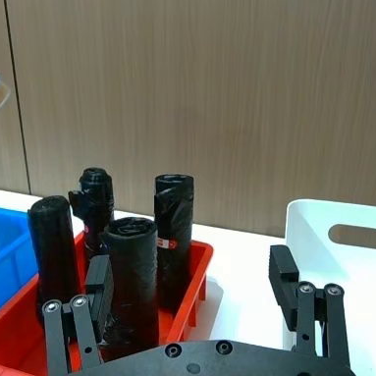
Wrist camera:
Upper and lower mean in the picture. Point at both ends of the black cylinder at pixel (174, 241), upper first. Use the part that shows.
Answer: (176, 174) and (171, 312)
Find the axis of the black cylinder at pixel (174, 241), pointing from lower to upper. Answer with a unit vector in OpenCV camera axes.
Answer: (0.04, -0.95, -0.32)
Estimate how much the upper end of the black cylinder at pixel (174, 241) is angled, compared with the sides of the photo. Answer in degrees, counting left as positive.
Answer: -2
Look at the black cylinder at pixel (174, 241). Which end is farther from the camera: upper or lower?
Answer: lower
